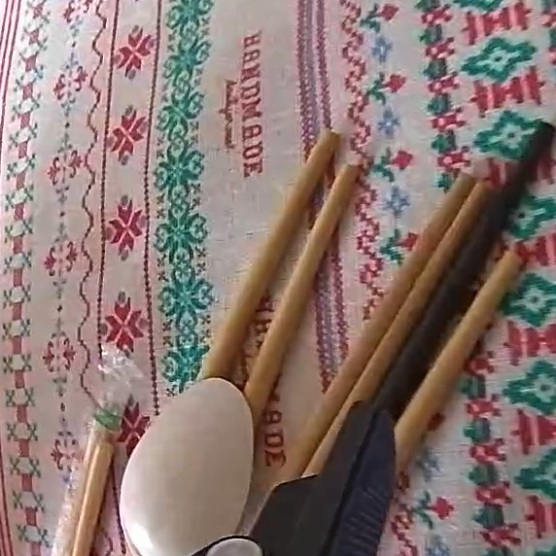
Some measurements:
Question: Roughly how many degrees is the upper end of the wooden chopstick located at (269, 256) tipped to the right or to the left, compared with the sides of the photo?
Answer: 26° to the right

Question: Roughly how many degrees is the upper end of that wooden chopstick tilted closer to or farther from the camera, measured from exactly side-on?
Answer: 9° closer to the camera

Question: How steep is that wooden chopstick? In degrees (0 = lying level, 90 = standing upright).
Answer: 1°

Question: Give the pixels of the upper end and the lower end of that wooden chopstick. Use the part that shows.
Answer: (334, 131) and (210, 383)

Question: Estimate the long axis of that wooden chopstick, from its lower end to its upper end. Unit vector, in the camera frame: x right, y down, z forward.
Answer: x=0.45, y=-0.88, z=-0.17

